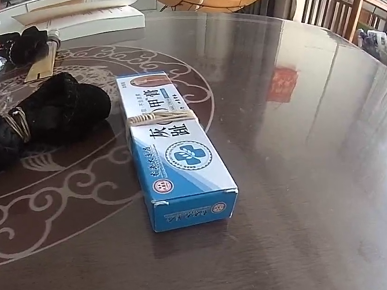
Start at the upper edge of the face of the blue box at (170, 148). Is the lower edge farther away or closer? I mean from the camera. Closer.
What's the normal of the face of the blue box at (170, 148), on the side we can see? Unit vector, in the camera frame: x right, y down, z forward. [0.08, -0.80, -0.60]
